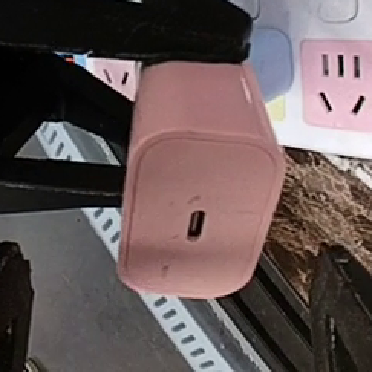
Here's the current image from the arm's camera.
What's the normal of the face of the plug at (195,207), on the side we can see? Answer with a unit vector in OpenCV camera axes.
x=0.00, y=0.62, z=-0.79

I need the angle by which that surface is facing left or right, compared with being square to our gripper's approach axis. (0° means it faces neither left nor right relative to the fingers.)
Left by 1 degree

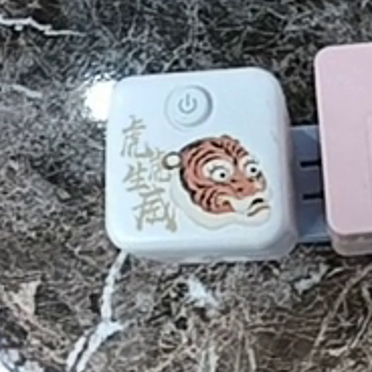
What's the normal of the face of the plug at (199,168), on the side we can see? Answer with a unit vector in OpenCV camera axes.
x=-0.21, y=-0.18, z=-0.96

